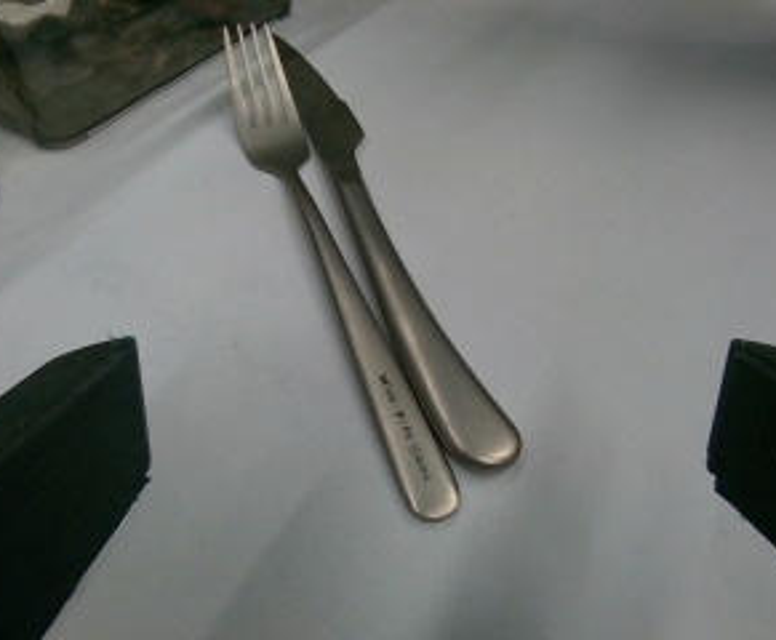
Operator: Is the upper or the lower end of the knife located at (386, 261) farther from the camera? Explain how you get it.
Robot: Ends: lower (482, 477); upper (284, 31)
Axis, upper to lower (right, down, forward): (0.31, 0.75, -0.58)
Result: upper
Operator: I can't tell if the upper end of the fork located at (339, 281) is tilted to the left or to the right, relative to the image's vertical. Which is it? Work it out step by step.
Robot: Ends: upper (226, 27); lower (444, 517)
Result: left
